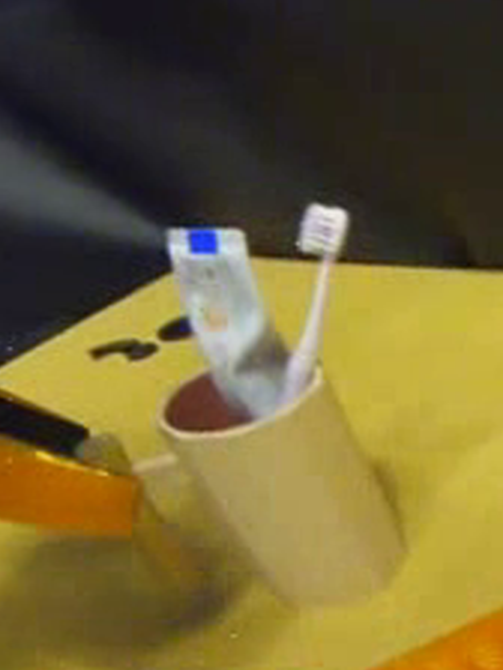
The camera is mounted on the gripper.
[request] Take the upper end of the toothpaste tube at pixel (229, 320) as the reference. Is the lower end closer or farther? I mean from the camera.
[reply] Farther.
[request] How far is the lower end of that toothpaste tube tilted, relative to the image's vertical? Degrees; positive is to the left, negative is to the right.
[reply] -19
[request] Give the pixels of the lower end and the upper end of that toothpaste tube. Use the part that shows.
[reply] (265, 414) and (198, 224)
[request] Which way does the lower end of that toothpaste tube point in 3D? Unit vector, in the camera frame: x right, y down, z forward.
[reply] x=0.29, y=0.92, z=0.27
